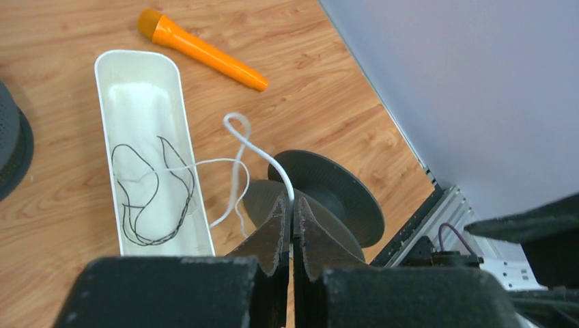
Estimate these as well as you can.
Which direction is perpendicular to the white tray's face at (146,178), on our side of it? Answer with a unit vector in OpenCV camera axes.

[0.46, -0.31, -0.84]

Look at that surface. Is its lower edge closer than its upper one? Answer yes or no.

yes

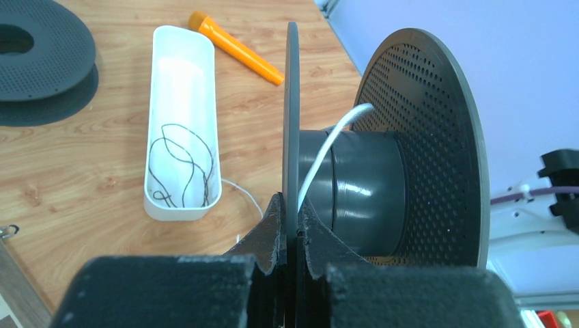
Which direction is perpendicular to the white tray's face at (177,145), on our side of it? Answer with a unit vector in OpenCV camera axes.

[0.44, -0.43, -0.79]

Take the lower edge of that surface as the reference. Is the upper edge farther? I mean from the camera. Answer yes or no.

yes

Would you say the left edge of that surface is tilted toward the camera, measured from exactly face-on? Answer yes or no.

yes

